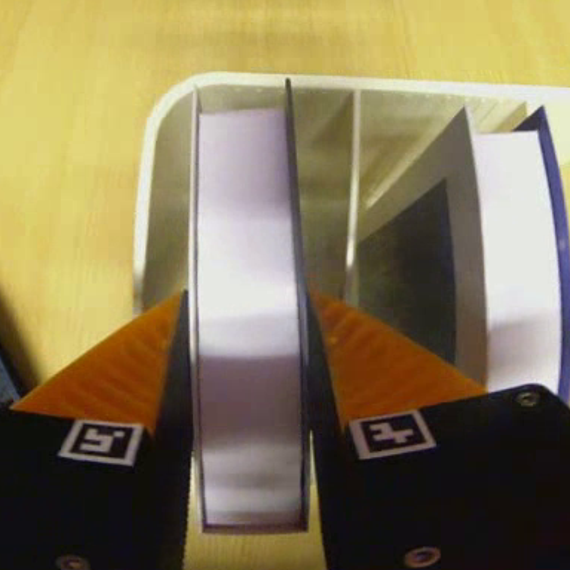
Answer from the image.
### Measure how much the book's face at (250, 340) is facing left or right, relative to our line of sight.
0°

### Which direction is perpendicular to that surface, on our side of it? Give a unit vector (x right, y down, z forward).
x=0.06, y=-0.12, z=-0.99

